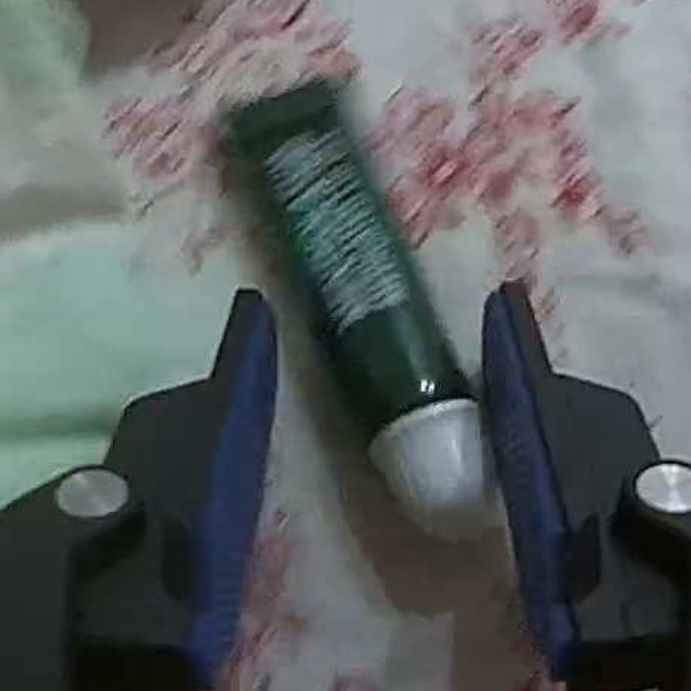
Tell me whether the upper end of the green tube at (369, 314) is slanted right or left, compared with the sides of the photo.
Left.
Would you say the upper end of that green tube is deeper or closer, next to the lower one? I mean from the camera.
Deeper.
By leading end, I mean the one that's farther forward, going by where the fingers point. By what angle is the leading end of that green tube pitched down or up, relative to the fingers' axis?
33° up.
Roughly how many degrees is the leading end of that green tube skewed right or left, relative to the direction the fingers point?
24° left.
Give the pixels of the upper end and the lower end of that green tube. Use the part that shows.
(274, 88) and (468, 536)
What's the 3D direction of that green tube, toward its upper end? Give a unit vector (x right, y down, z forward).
x=-0.33, y=-0.83, z=0.44
